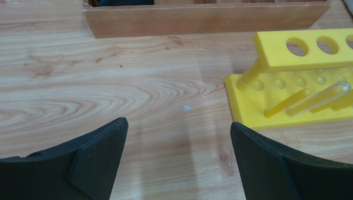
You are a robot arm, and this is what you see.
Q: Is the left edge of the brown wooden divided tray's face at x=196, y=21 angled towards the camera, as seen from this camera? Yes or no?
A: Yes
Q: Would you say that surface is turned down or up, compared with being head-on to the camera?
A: Down
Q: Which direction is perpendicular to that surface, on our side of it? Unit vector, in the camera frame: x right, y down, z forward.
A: [0.13, 0.92, -0.38]
